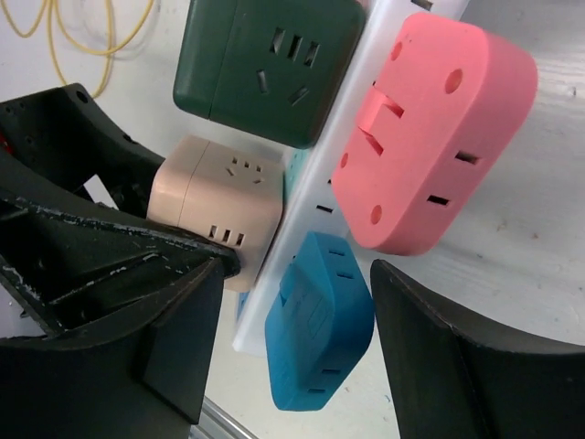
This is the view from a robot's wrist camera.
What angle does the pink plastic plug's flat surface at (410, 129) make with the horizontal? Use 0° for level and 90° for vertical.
42 degrees
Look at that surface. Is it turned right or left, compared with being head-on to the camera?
left
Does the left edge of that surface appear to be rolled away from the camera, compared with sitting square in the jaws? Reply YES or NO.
YES
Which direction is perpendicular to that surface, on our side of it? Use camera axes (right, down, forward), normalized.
x=-0.91, y=-0.22, z=-0.35
